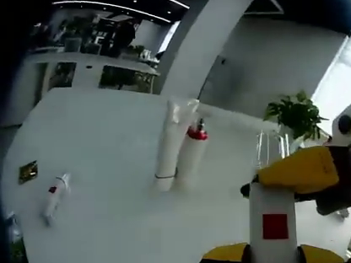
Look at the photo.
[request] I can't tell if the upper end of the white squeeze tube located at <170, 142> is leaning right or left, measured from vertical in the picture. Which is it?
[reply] right
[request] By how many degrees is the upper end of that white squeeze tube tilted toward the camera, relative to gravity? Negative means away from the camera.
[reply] -2
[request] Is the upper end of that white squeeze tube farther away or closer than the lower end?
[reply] closer
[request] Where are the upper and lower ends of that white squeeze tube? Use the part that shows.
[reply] <186, 96> and <160, 191>
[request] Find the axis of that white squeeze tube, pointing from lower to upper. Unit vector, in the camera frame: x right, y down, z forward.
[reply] [0.27, -0.91, -0.32]
